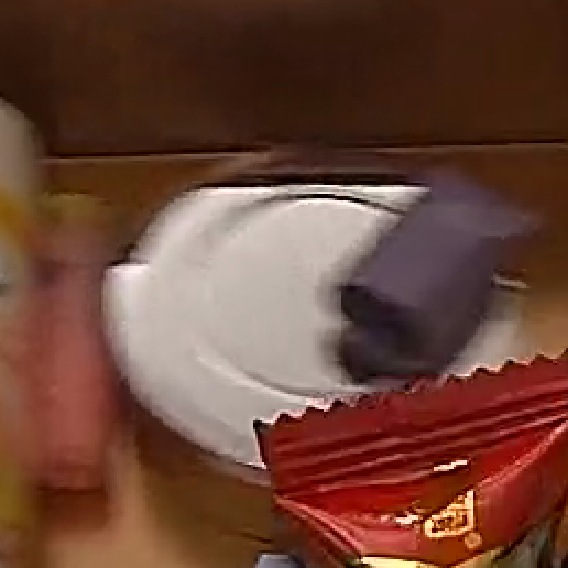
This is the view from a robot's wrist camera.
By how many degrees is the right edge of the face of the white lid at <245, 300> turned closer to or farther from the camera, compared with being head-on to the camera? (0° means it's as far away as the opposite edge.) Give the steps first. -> Normal (right, down, forward): x=-0.04, y=-0.59, z=-0.80
Result: closer to the camera by 4°
